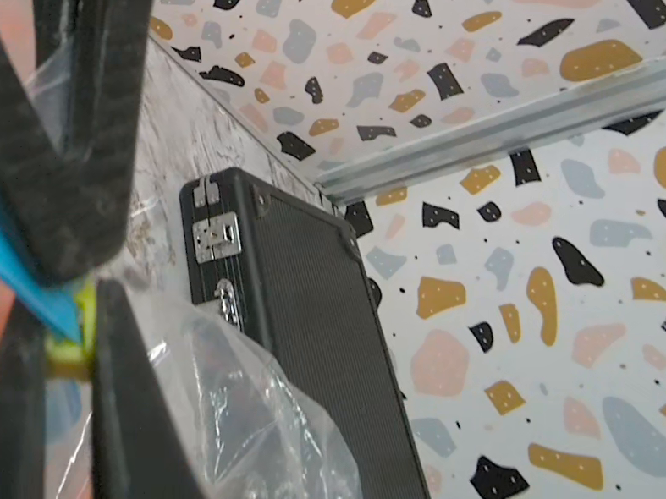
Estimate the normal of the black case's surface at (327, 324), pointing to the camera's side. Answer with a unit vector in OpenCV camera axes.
x=0.88, y=-0.27, z=-0.39
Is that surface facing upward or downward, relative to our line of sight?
Up
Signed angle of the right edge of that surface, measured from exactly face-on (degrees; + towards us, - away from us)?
-64
